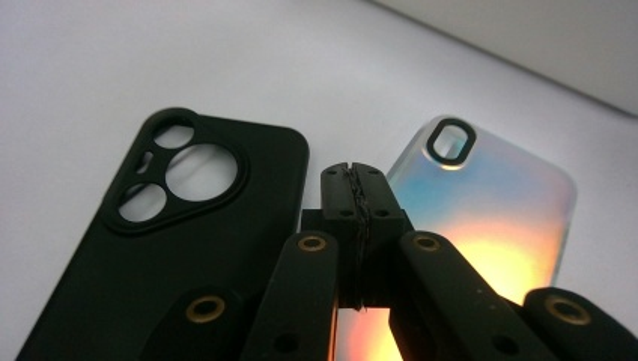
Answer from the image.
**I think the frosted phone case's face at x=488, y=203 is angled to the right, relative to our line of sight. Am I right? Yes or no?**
Yes

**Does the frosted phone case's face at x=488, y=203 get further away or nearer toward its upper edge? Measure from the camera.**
Further away

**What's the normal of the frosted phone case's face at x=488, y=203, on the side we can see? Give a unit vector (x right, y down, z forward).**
x=0.08, y=-0.53, z=-0.85

